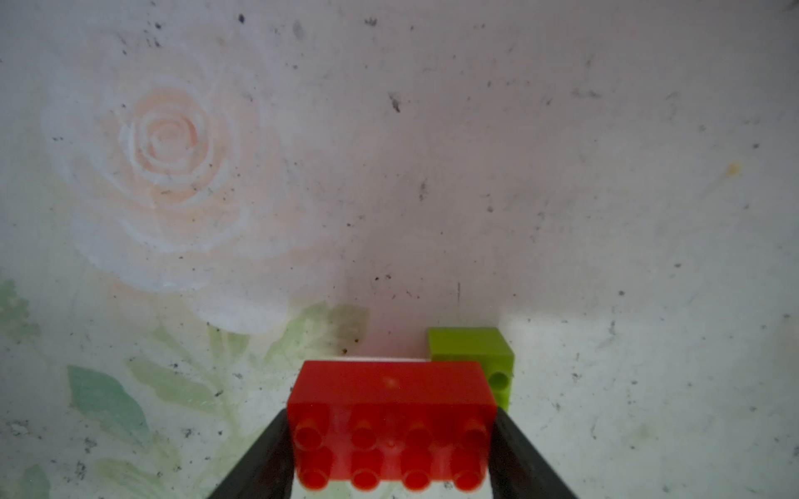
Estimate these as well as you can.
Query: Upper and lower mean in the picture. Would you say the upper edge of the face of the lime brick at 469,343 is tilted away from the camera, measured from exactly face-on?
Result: yes
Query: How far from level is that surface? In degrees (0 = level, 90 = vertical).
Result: 88°
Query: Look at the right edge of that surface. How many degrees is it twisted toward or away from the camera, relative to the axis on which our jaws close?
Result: toward by 2°
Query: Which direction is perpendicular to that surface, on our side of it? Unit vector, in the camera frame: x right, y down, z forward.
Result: x=-0.01, y=-0.96, z=-0.28
